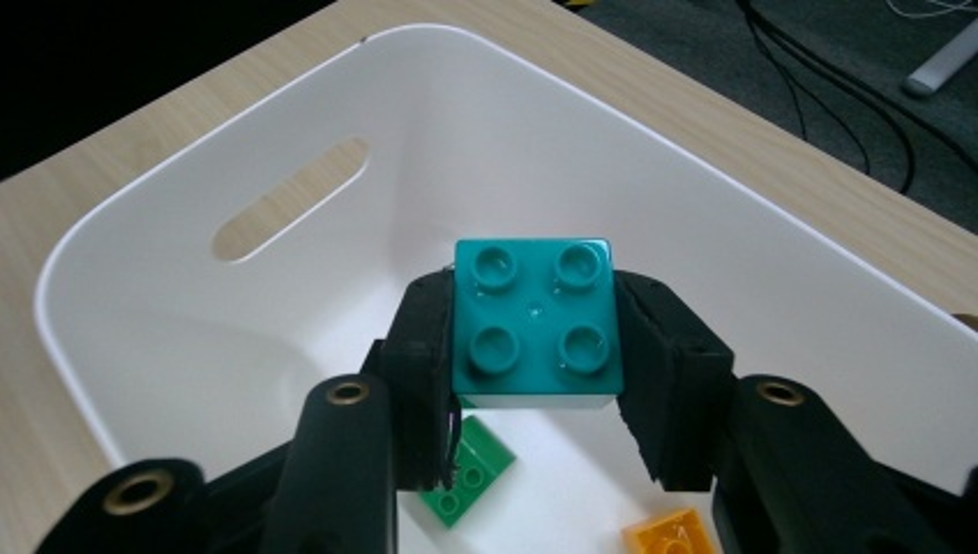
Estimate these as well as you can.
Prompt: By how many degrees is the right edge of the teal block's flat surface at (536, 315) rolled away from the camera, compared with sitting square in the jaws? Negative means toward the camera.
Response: 0

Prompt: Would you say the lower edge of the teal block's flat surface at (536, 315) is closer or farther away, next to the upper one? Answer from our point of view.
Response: closer

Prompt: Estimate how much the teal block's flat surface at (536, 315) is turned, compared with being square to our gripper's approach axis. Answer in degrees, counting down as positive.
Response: -41

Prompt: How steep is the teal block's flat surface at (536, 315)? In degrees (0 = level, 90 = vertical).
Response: 6°

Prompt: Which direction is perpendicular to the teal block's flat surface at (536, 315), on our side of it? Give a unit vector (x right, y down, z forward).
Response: x=0.00, y=-0.39, z=-0.92

